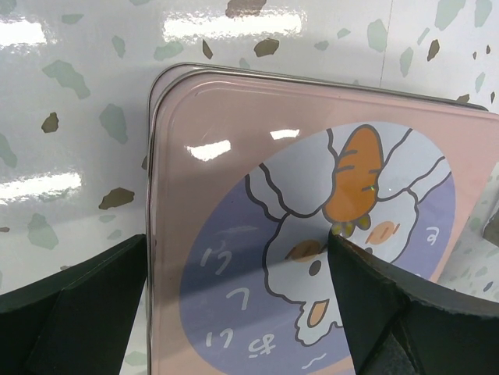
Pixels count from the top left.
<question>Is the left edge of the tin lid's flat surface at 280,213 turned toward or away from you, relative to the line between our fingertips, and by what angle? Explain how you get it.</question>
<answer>Normal (right, down, forward): [0.33, 0.43, -0.84]
Line between the fingertips: [1.00, 0.00, 0.00]
Result: 19° toward me</answer>
